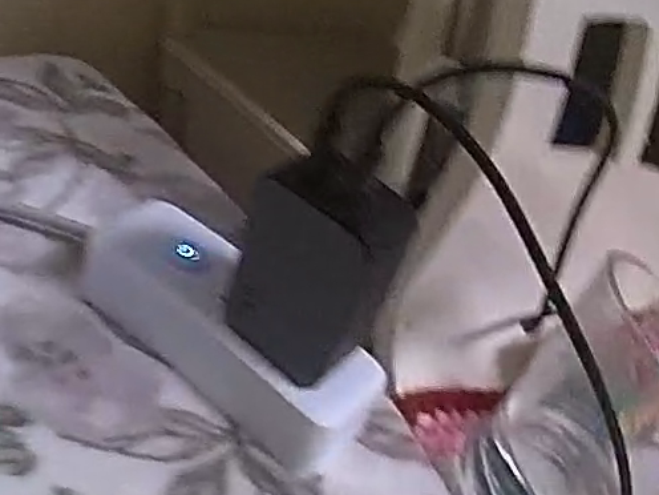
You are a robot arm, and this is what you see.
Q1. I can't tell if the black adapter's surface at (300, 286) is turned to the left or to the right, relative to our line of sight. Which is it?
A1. left

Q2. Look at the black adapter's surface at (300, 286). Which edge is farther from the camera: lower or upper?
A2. lower

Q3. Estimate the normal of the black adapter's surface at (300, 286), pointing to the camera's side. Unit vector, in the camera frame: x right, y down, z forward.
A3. (-0.48, 0.39, -0.79)

